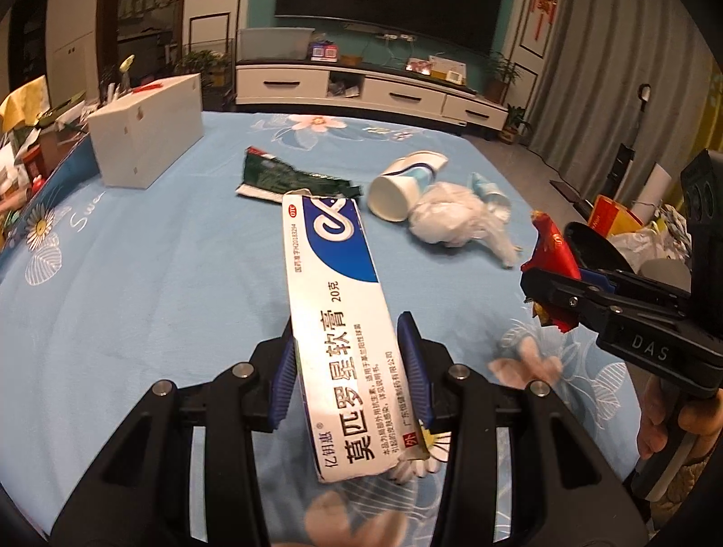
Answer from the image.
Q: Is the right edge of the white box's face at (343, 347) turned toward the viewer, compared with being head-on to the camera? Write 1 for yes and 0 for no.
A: 0
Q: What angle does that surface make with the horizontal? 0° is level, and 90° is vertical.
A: 6°
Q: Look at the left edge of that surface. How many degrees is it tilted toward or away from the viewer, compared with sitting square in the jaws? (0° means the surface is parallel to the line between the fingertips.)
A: 11° toward
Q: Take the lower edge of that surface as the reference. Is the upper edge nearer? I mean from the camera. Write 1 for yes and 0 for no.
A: 0
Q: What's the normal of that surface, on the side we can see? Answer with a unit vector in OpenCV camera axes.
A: x=0.23, y=-0.56, z=-0.80
